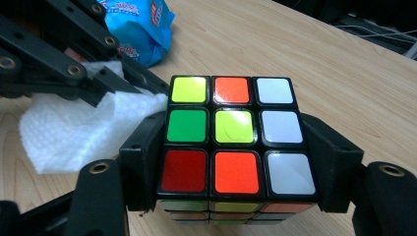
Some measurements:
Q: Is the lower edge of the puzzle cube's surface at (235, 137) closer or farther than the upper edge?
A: Closer.
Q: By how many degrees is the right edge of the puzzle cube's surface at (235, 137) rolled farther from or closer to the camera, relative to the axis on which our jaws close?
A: 0 degrees.
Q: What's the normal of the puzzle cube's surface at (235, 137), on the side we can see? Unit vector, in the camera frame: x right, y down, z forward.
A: [0.01, -0.53, -0.85]
